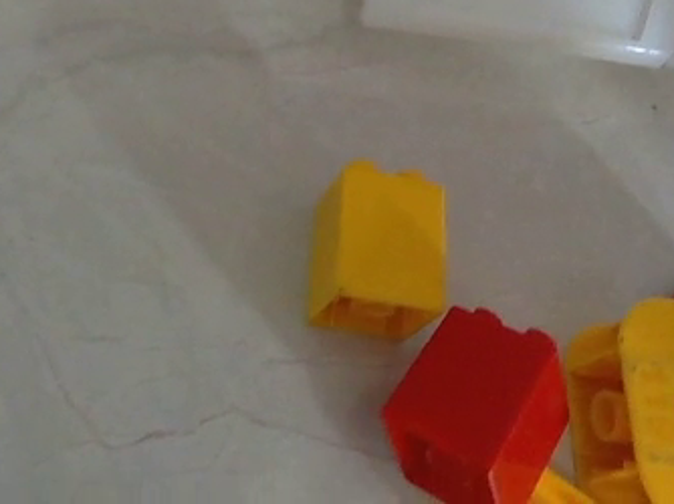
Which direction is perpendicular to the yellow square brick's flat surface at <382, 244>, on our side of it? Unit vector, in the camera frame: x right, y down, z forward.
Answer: (0.29, -0.32, -0.90)
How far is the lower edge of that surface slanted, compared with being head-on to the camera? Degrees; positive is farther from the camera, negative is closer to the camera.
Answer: -21
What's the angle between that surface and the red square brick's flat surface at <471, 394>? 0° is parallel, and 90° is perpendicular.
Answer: 33 deg
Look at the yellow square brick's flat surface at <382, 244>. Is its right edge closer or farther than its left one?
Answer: farther
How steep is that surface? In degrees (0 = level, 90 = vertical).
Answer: 1 deg
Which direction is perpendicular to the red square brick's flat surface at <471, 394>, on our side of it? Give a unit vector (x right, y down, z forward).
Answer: (-0.16, -0.65, -0.74)
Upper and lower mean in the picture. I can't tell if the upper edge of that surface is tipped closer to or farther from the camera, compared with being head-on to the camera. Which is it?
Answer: farther
